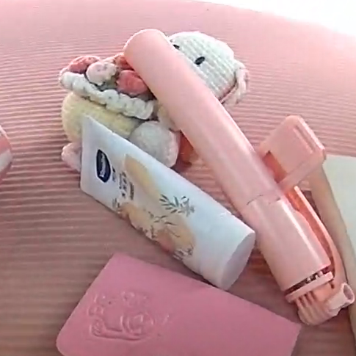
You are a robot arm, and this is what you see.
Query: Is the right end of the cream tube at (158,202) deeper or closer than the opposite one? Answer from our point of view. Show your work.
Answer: Ends: right (244,271); left (68,140)
Axis, left to right (right, down, forward): x=0.71, y=0.48, z=-0.52
Result: Closer.
